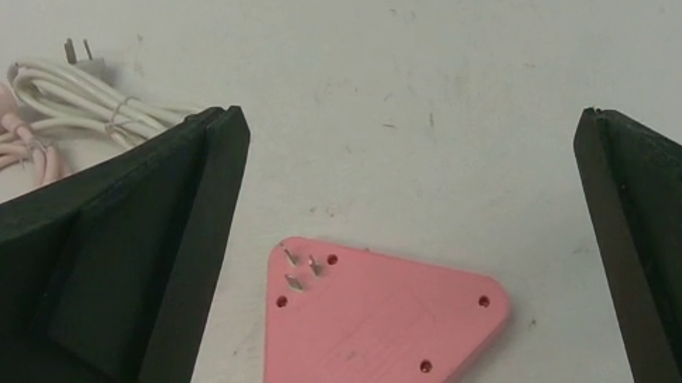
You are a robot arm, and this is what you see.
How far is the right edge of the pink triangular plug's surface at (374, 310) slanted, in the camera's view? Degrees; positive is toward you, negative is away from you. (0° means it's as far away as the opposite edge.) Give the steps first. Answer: Normal (right, down, forward): [-0.17, -0.43, -0.89]
Result: 7
